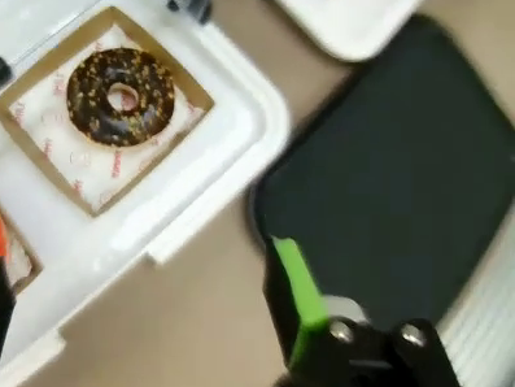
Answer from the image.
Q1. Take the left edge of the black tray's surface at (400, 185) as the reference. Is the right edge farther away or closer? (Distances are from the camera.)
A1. Farther away

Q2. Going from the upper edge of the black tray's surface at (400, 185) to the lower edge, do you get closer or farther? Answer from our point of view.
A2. Closer

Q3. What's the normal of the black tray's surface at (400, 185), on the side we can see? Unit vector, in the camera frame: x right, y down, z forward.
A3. x=0.33, y=-0.09, z=-0.94

